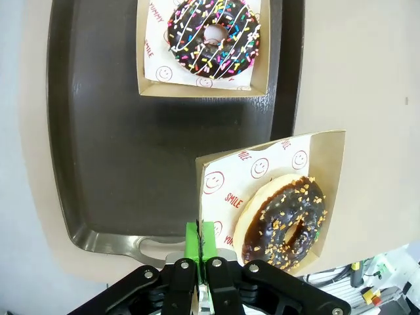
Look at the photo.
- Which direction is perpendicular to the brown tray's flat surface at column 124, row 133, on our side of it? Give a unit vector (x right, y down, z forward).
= x=0.14, y=0.32, z=-0.94
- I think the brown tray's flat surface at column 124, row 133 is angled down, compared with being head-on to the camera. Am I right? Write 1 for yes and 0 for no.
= 1
